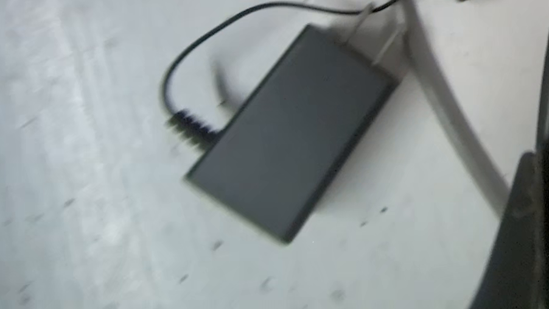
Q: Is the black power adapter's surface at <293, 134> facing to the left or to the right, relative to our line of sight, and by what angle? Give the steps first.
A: Normal (right, down, forward): (-0.29, 0.14, -0.95)
Result: 16° left
